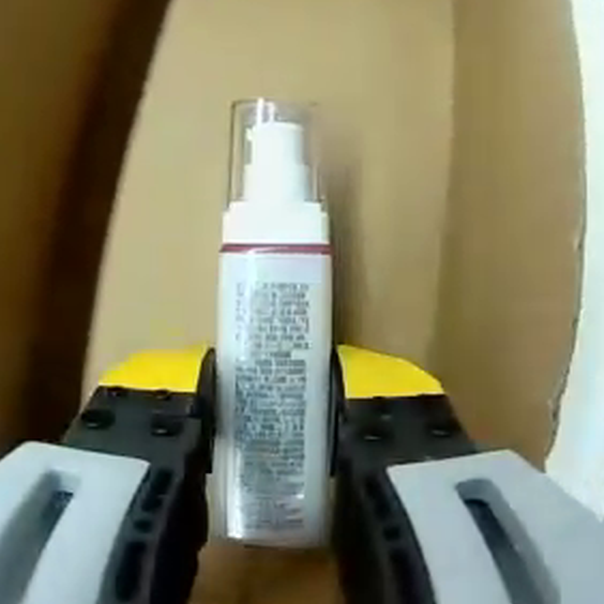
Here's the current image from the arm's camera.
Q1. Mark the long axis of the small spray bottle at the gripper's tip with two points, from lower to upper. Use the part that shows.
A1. <269, 545> and <275, 99>

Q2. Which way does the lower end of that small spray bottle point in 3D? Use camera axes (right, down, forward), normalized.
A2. x=0.00, y=1.00, z=-0.10

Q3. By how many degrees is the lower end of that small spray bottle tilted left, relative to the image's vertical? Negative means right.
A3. 1

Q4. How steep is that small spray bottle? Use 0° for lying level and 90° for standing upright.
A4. 9 degrees

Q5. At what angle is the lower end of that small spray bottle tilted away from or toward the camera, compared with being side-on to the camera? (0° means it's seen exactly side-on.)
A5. toward the camera by 4 degrees

